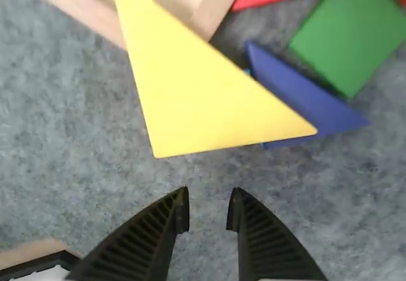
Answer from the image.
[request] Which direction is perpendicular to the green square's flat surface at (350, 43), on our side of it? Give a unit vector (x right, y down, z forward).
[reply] (0.01, 0.37, -0.93)
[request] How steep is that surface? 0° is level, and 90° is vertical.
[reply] 1 degree.
